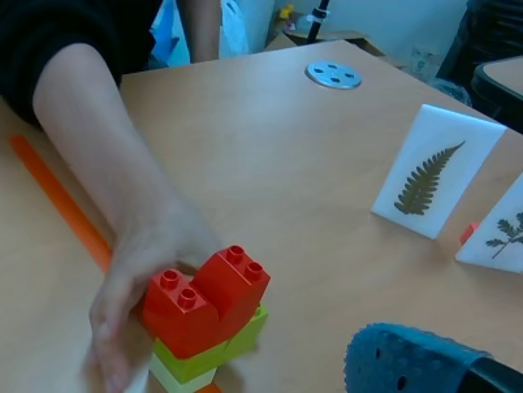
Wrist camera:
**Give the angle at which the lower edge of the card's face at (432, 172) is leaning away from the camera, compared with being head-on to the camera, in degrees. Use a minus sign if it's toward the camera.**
20

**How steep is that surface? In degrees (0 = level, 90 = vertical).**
87 degrees

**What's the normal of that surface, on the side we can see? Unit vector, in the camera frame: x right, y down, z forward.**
(-0.38, 0.37, -0.84)

